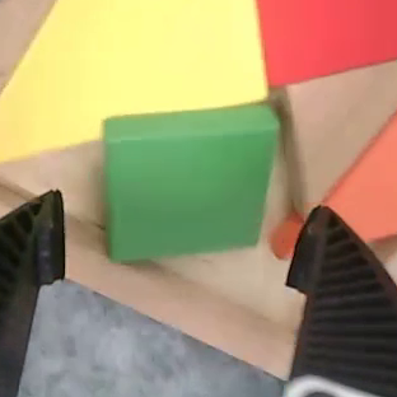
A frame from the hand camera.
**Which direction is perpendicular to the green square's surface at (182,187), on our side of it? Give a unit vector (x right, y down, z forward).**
(0.21, 0.56, -0.80)

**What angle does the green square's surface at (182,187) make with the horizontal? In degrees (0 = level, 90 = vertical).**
7 degrees

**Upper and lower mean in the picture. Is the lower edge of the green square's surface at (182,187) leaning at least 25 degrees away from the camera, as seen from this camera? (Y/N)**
Y

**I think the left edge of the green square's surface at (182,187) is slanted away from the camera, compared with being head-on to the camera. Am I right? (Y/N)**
N

